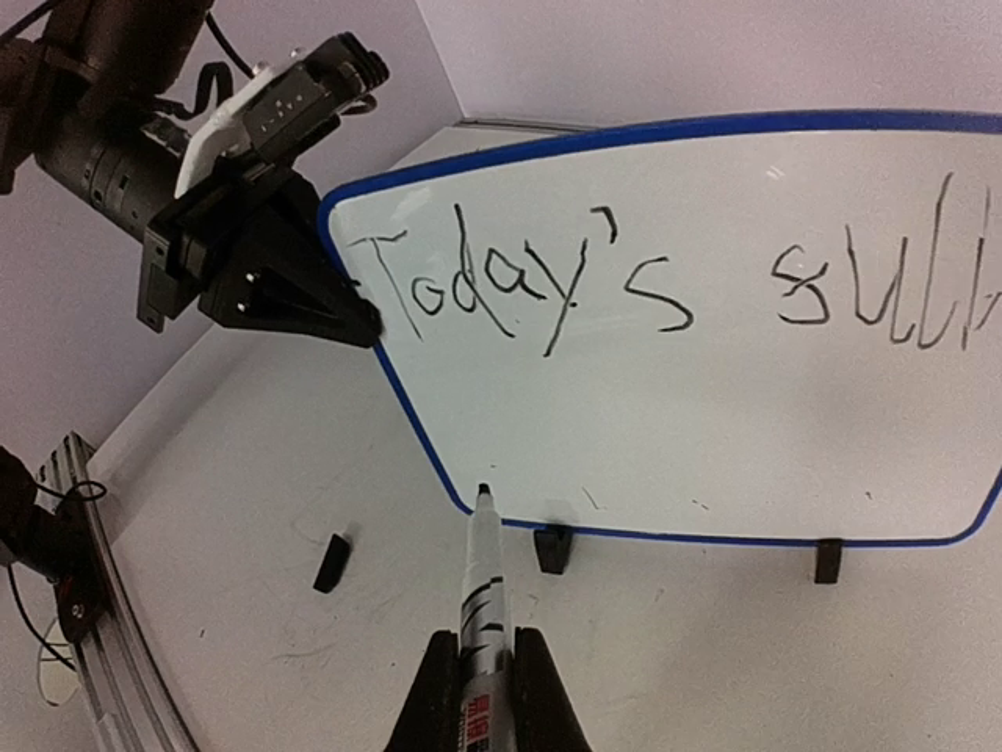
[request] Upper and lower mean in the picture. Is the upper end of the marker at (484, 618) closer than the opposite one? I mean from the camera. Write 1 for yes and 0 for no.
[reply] 0
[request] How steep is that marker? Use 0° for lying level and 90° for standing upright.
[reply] 30 degrees.
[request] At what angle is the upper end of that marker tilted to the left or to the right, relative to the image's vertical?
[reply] To the right by 1 degree.
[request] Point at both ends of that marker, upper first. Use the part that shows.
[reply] (486, 484) and (483, 751)
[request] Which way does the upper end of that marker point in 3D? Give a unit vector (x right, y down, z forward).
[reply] (-0.02, -0.30, 0.95)
